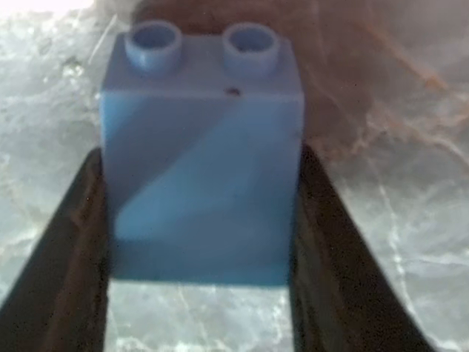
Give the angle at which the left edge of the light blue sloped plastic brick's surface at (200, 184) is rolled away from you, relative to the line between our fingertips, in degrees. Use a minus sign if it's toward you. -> 3
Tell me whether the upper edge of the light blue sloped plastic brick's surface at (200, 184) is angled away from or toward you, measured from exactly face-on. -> Toward me.
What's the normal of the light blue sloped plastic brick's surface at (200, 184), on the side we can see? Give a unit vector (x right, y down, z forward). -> (0.02, 0.68, -0.73)
